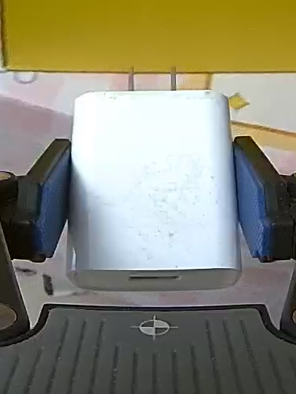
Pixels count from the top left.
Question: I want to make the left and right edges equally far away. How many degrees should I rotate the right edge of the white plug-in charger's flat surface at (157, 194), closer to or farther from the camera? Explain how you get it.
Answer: Normal (right, down, forward): [-0.07, -0.30, -0.95]
Result: Turn it farther from the camera by 4 degrees.

